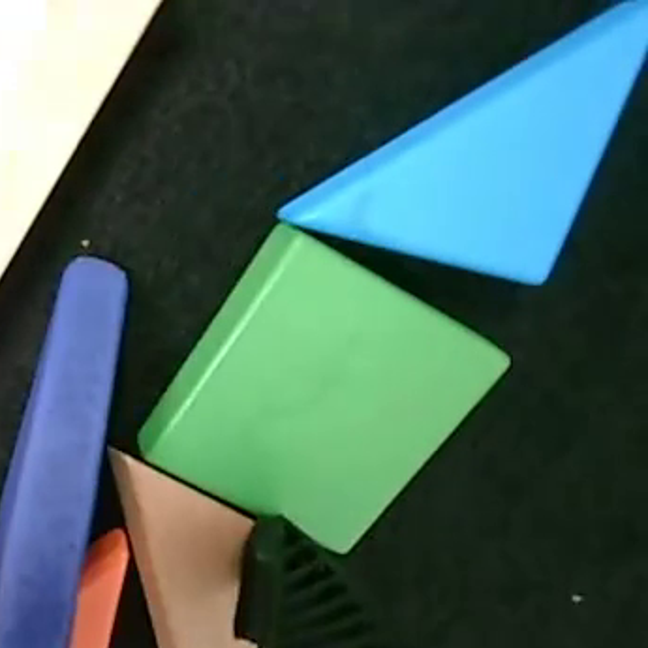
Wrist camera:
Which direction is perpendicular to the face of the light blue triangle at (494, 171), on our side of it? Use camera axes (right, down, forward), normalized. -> [0.30, 0.25, -0.92]
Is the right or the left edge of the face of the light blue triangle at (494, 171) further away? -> right
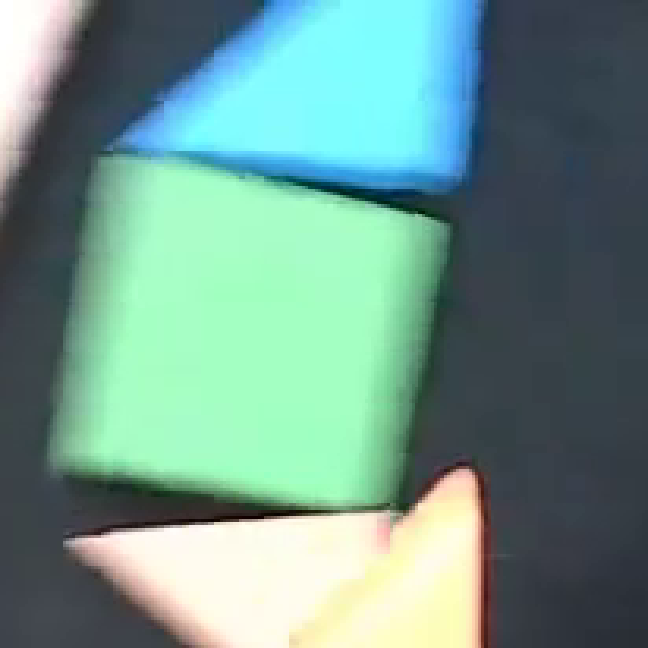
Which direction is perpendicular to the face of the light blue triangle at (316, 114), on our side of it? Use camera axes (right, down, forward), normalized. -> [0.13, -0.20, -0.97]
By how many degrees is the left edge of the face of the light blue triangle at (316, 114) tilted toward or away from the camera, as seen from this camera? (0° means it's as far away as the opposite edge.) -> toward by 8°
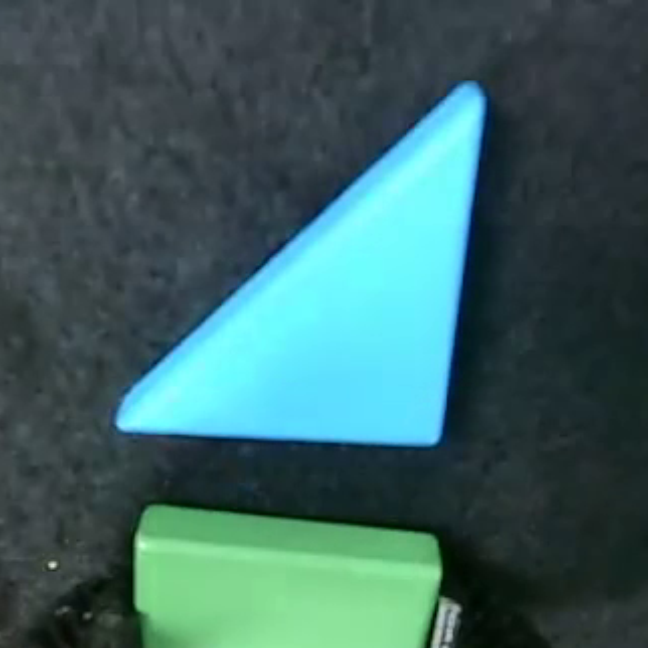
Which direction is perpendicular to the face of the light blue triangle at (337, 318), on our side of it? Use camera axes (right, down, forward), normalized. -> [-0.04, 0.42, -0.91]
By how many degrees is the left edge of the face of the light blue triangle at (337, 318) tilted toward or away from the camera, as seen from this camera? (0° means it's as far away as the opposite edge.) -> away by 1°
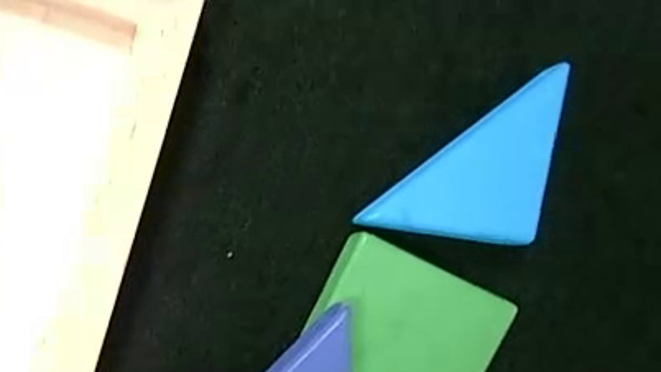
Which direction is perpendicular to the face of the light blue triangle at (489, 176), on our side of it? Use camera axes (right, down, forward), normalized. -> [0.27, -0.07, -0.96]
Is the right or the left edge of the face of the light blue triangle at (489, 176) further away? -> right
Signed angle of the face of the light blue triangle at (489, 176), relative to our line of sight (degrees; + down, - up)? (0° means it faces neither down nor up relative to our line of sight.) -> -4
